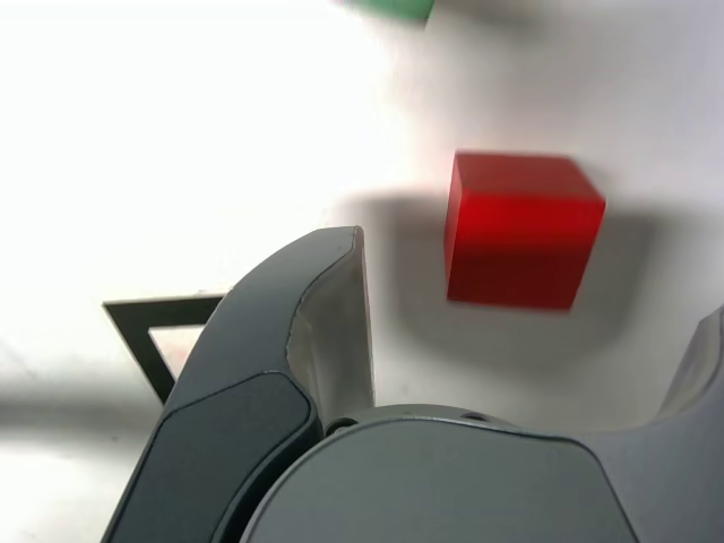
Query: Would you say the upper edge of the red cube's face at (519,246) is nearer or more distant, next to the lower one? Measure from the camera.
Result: nearer
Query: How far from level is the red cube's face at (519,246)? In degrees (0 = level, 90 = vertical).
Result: 1 deg
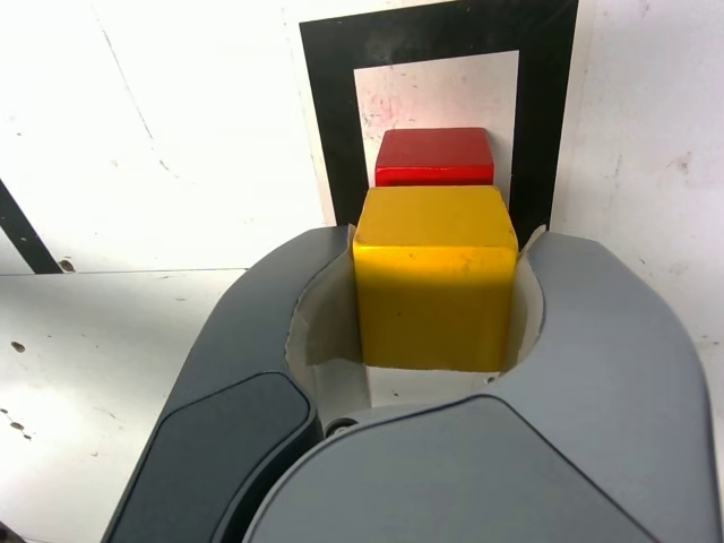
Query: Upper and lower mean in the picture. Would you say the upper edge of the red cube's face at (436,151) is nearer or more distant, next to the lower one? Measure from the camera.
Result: more distant
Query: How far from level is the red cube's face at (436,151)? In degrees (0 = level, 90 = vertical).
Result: 88 deg
